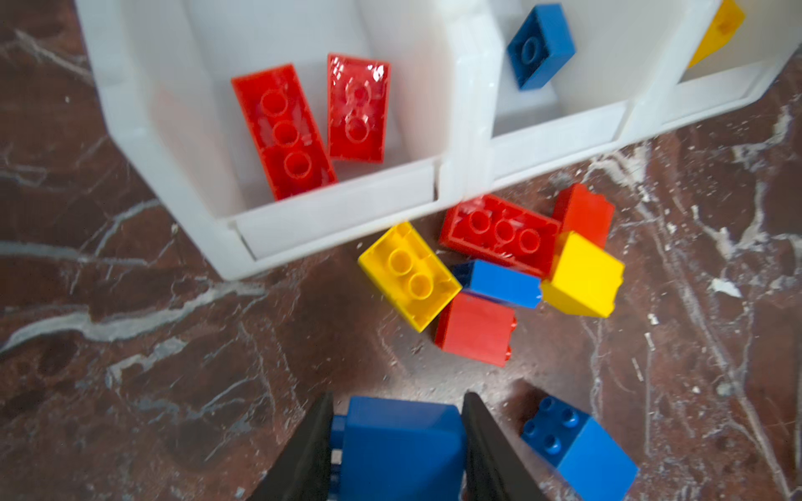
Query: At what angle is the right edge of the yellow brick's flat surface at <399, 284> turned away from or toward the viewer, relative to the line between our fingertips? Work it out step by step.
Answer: Normal (right, down, forward): [0.18, -0.17, -0.97]
Line between the fingertips: [1.00, 0.00, 0.02]
Result: 9° away from the viewer
